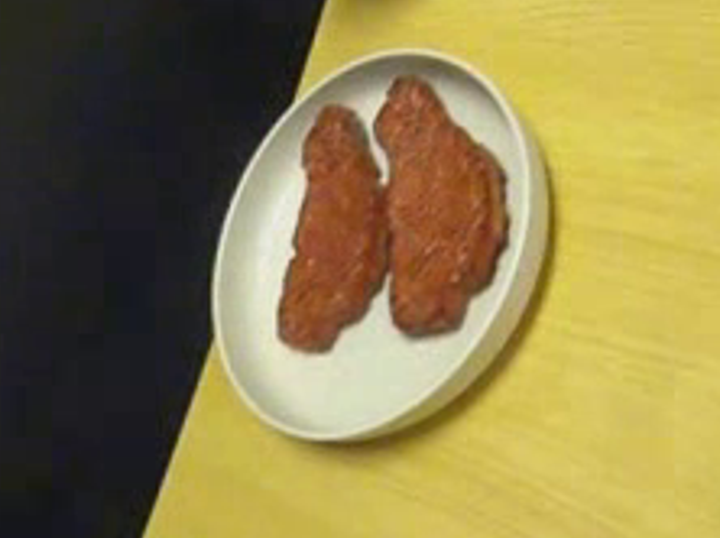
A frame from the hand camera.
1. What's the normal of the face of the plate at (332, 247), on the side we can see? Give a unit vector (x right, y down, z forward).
x=-0.69, y=-0.25, z=-0.68
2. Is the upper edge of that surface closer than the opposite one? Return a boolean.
False
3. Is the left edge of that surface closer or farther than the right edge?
Farther
